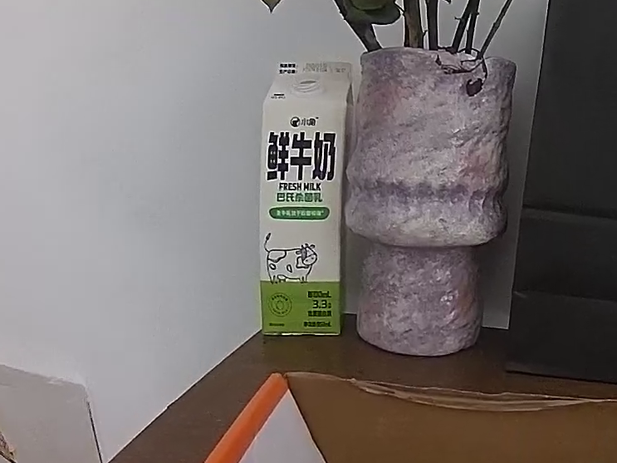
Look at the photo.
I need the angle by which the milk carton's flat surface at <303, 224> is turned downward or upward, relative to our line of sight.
9 degrees down
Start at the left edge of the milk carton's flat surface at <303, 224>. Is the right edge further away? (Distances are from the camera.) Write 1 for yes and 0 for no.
0
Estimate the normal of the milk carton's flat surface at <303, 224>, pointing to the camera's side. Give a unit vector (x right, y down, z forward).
x=-0.15, y=0.17, z=-0.97
